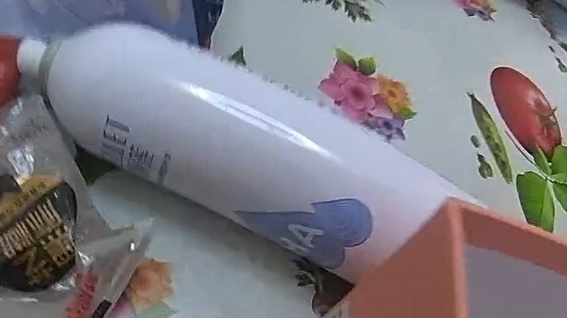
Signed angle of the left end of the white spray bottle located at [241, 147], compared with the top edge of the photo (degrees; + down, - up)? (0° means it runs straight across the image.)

-27

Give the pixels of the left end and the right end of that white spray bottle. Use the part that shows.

[18, 51] and [449, 270]

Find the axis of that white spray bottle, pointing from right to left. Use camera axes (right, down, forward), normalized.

x=-0.89, y=-0.44, z=-0.05

